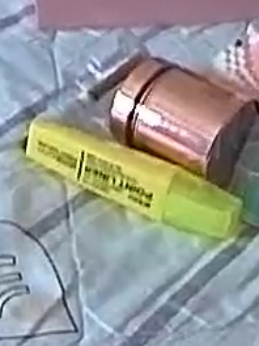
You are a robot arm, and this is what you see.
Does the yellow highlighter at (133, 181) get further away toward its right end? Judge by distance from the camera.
No

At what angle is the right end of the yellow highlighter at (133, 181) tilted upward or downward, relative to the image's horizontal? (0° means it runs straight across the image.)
23 degrees down

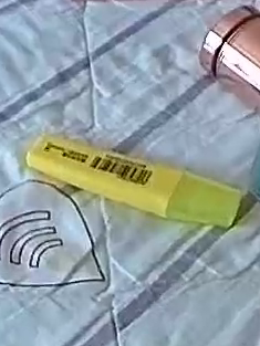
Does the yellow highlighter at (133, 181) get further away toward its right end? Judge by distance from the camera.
No

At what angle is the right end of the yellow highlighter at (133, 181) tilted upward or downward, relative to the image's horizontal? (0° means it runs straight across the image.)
18 degrees down

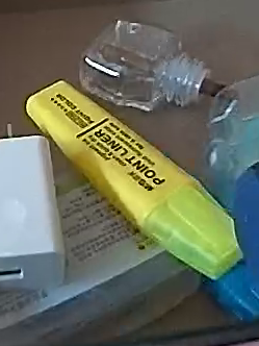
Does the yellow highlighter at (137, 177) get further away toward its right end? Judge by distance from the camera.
No

